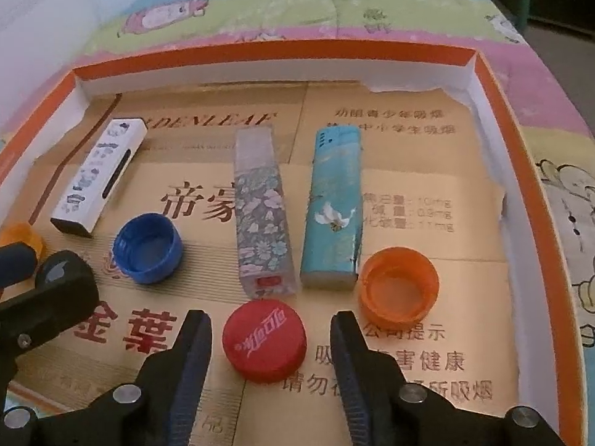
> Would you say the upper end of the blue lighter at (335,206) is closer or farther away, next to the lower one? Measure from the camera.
farther away
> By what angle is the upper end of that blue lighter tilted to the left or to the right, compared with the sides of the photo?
right by 3 deg
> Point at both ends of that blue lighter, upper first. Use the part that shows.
(339,124) and (329,289)
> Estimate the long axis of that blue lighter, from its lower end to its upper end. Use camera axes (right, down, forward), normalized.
(0.11, -0.83, 0.55)
